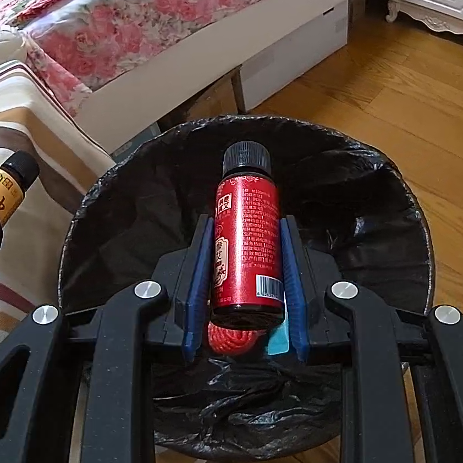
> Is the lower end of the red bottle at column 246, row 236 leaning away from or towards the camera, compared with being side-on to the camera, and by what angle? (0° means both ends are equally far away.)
32° towards.
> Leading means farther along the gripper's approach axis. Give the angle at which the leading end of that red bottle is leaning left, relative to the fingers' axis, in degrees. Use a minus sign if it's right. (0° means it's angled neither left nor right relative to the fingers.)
1
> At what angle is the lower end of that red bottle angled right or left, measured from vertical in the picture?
1° right.
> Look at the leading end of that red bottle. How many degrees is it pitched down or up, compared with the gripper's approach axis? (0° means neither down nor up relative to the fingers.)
30° up.
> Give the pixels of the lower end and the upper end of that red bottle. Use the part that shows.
column 248, row 330 and column 244, row 141
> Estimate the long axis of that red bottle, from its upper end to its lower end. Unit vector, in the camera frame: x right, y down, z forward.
(-0.01, 0.87, -0.50)
